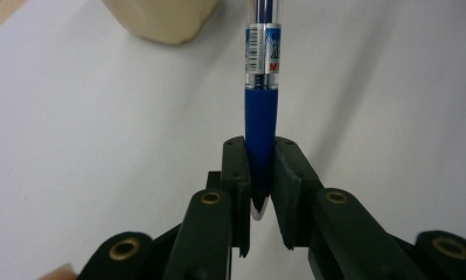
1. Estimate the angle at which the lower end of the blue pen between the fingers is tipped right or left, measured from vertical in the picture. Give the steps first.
Ends: lower (x=260, y=219); upper (x=263, y=0)
Result: 1 deg left
